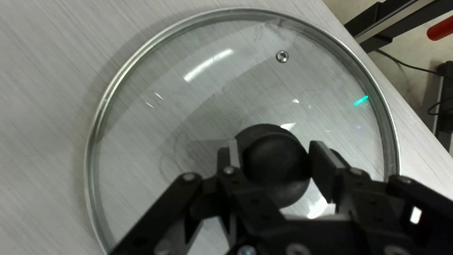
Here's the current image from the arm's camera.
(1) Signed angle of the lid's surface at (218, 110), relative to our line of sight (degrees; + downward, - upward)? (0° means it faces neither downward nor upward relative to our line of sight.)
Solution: -9
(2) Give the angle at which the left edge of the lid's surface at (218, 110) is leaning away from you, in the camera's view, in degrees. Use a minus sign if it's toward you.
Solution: -5
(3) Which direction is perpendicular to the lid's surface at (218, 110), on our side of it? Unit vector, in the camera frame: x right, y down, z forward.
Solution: (0.12, -0.08, -0.99)
